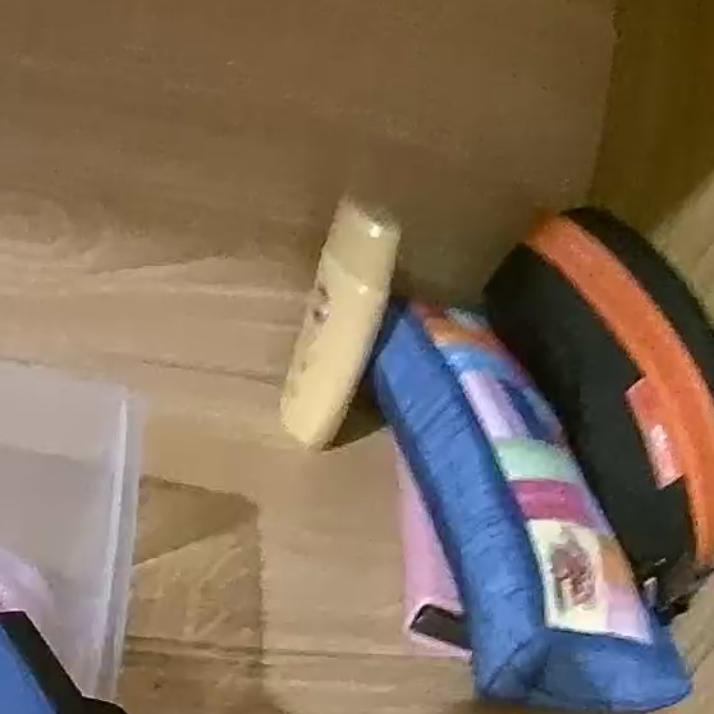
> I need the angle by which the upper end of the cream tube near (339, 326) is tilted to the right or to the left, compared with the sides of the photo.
16° right
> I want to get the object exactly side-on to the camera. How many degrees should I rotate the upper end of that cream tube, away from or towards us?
turn it 25° away from us
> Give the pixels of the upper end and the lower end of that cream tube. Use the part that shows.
(370, 204) and (299, 446)
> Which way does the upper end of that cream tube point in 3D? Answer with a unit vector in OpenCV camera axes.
(0.33, -0.84, -0.43)
